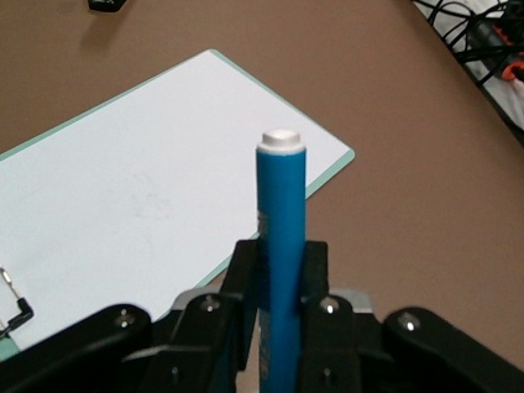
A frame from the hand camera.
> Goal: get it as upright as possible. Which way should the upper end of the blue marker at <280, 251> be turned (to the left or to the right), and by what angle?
Turn it right by 5°
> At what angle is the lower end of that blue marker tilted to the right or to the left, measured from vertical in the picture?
Left by 1°
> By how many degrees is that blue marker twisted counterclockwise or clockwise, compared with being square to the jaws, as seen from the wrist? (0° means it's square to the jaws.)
CW by 2°
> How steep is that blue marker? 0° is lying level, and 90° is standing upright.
50°
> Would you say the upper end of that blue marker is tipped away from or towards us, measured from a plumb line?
Away
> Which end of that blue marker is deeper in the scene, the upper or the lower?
Lower
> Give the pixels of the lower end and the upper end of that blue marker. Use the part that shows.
<278, 392> and <282, 130>
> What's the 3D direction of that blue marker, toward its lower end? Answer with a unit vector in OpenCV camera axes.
[0.00, 0.96, 0.26]
